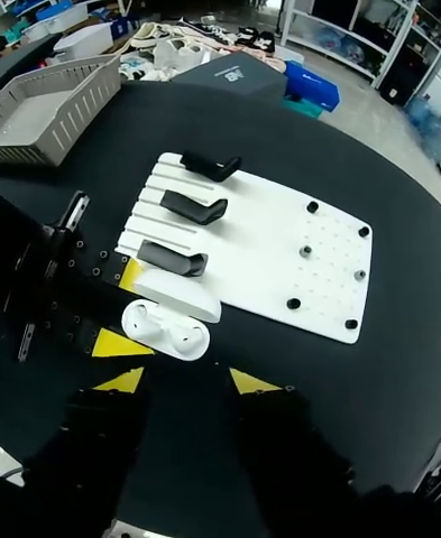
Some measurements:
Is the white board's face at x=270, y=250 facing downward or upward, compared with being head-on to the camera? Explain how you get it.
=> Normal (right, down, forward): x=0.07, y=-0.22, z=-0.97
Result: up
